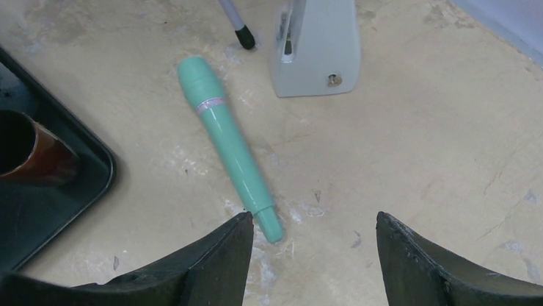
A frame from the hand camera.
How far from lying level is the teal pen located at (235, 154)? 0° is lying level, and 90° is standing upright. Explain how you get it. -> Ends: upper (187, 57); lower (278, 240)
Axis, lower to upper (right, down, forward): (-0.44, -0.86, 0.25)
Up: (-0.07, -0.33, -0.94)
Result: 4°.
